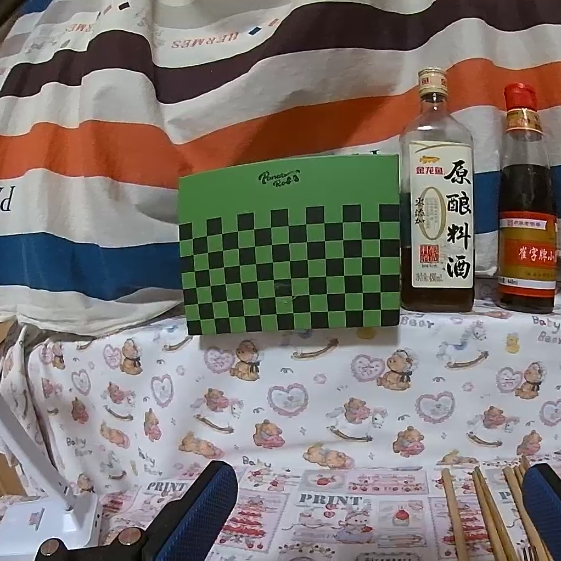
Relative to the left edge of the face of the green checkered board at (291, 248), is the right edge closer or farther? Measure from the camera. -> closer
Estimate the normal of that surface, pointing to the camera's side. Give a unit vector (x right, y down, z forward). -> (-0.21, 0.11, -0.97)
